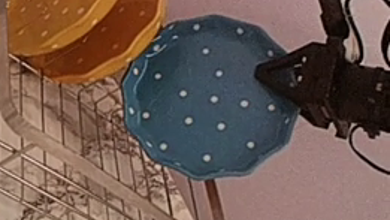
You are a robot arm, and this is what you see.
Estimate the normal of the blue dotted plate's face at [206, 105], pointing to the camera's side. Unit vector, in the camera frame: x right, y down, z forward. x=-0.17, y=-0.48, z=-0.86
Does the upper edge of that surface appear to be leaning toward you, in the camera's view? nope
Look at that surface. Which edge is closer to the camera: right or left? right
